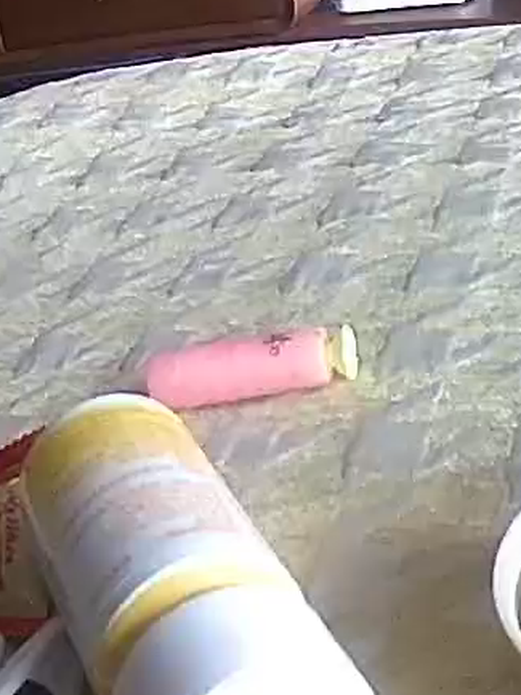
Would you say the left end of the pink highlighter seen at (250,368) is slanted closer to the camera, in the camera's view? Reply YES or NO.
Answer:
NO
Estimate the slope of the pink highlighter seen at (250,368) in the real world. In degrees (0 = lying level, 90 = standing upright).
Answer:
0°
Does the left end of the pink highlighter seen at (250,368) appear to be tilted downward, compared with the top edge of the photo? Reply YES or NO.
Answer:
YES
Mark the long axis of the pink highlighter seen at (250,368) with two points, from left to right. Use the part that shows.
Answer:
(144,386) and (357,352)
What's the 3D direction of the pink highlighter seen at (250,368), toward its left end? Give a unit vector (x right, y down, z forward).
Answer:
x=-0.96, y=0.13, z=0.25
